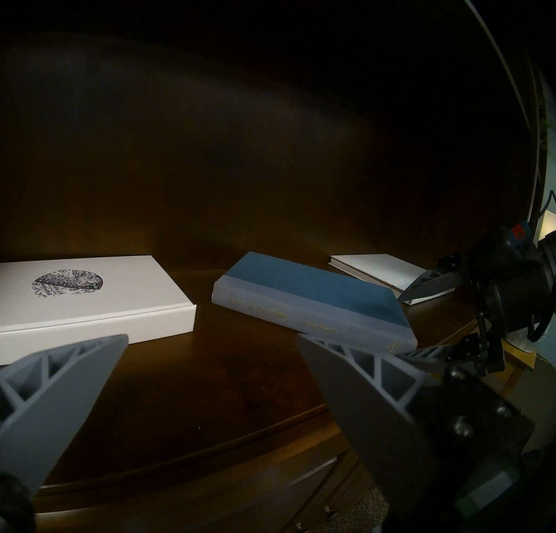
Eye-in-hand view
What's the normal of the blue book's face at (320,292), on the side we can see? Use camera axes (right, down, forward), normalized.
x=0.21, y=-0.92, z=-0.34
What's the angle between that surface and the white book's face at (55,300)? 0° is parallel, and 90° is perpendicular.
2°
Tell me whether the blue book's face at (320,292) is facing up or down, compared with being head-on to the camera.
up
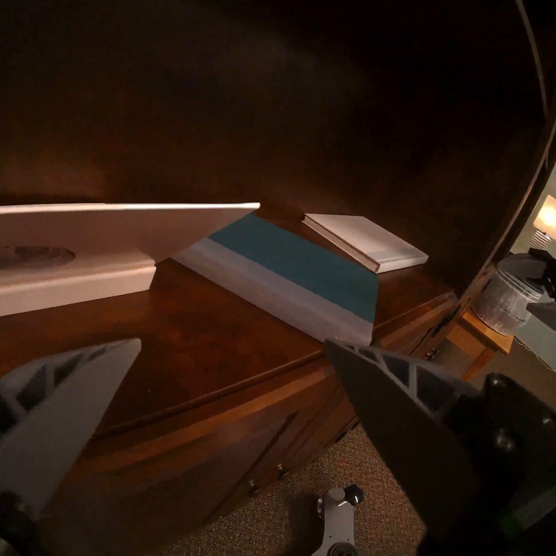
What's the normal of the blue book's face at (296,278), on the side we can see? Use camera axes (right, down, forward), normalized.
x=0.35, y=-0.79, z=-0.50
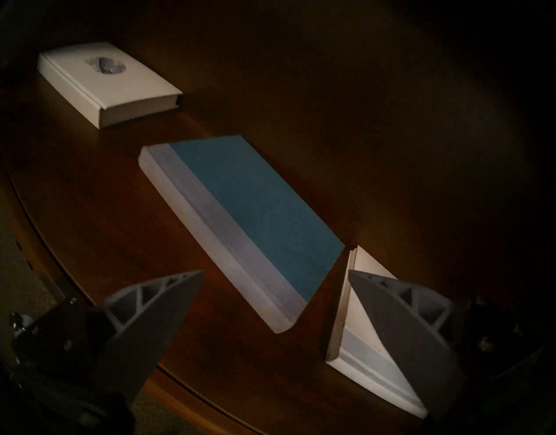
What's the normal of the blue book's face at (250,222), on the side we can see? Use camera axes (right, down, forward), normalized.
x=0.51, y=-0.59, z=-0.63
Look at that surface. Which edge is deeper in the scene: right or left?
the right edge
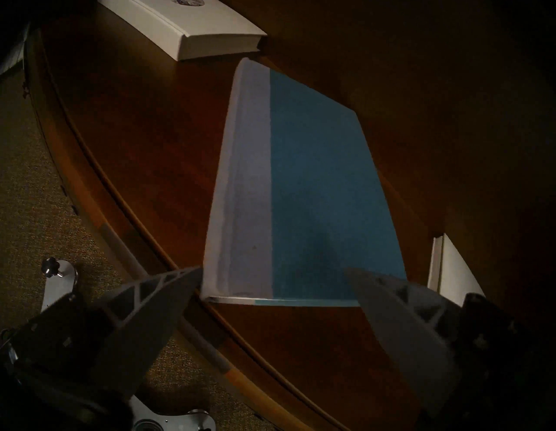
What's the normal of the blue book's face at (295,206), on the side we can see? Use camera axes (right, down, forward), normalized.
x=0.44, y=-0.44, z=-0.78
